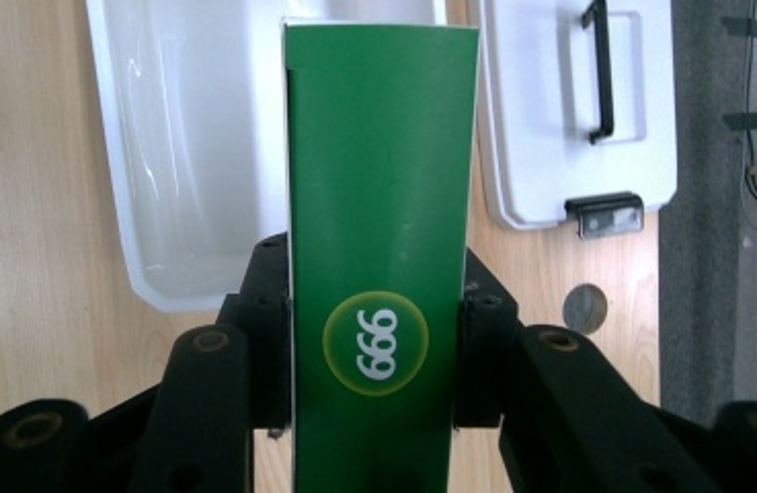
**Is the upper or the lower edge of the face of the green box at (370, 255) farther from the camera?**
The lower edge.

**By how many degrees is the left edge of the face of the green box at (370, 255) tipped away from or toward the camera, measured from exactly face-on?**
Toward the camera by 6°.

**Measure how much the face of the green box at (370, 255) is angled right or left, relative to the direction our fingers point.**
0°.

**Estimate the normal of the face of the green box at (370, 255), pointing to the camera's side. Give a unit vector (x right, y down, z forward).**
(0.13, 0.20, -0.97)

